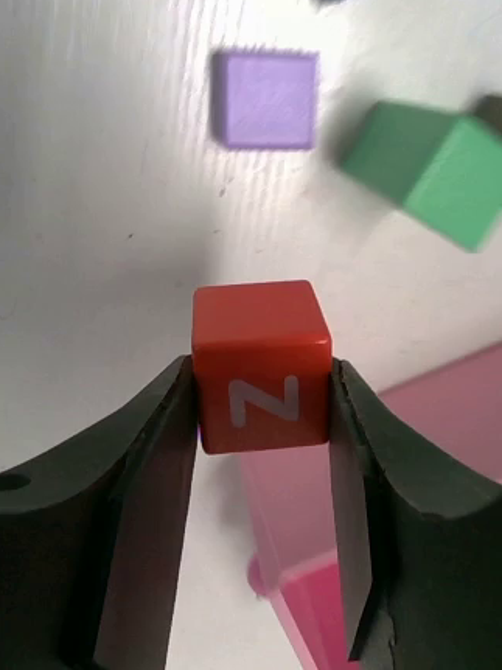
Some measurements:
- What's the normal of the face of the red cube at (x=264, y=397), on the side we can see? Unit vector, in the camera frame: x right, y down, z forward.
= [0.03, 0.46, -0.88]
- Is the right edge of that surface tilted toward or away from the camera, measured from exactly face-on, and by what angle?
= Away by 4°.
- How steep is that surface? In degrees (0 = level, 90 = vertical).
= 8°.
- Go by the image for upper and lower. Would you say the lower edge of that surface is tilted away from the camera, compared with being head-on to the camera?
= Yes.
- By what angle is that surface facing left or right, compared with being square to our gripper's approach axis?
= Right by 6°.
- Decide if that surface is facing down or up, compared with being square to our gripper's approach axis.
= Up.
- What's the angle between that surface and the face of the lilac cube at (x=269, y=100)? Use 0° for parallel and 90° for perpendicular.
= 9°.
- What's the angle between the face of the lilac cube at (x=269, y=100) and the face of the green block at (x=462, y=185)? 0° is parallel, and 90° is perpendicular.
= 1°.
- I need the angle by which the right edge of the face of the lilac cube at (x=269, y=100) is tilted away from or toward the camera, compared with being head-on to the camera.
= Away by 12°.
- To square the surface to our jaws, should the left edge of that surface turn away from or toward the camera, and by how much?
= Turn it away from the camera by 14°.
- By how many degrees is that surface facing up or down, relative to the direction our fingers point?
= Up by 30°.
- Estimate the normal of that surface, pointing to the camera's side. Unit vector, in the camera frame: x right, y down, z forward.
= [0.18, 0.39, -0.90]
